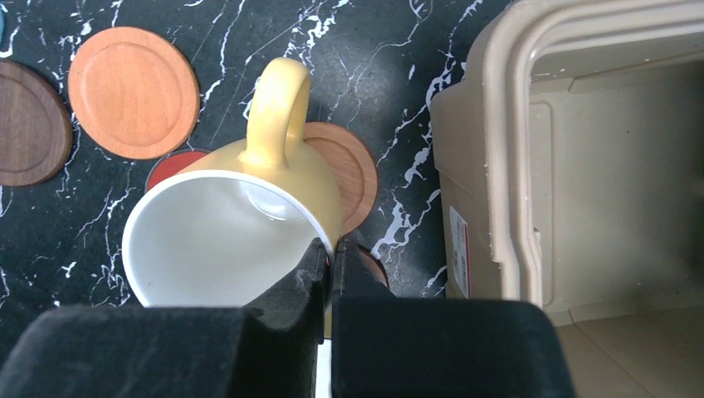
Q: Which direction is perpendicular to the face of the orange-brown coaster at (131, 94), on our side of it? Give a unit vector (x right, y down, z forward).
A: x=0.01, y=0.23, z=-0.97
